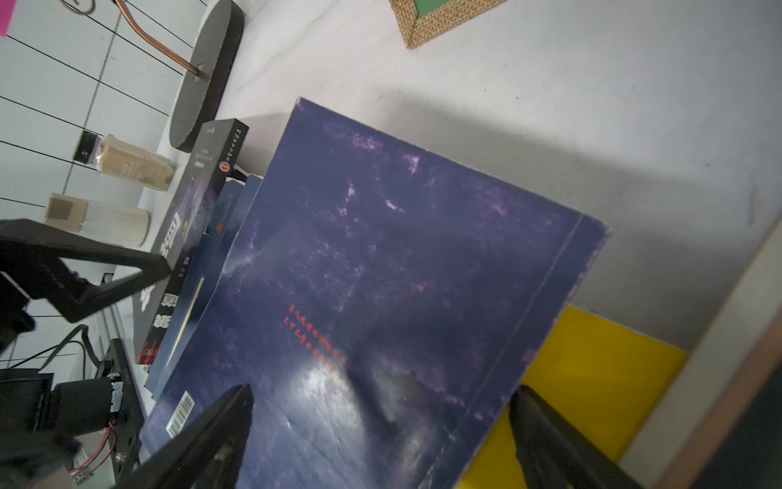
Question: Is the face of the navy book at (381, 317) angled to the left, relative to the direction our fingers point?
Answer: Yes.

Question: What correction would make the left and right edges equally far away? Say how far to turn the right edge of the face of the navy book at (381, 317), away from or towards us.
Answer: Turn it away from us by 28 degrees.

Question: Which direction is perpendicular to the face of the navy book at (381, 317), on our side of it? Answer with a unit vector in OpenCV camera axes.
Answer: x=-0.44, y=-0.17, z=-0.88

